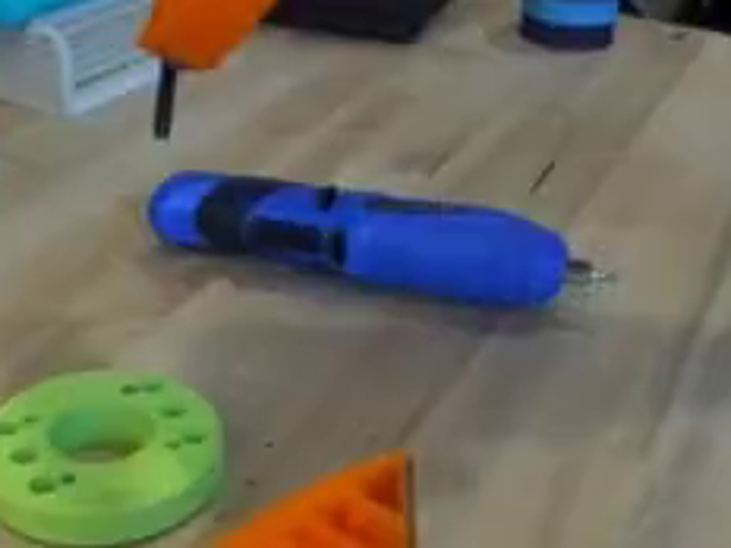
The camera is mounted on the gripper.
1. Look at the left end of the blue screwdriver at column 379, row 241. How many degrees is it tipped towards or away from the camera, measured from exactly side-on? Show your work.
Ends: left column 149, row 203; right column 603, row 278
Axis, right to left (right, down, forward): x=-0.95, y=-0.16, z=0.27
Result: 16 degrees away
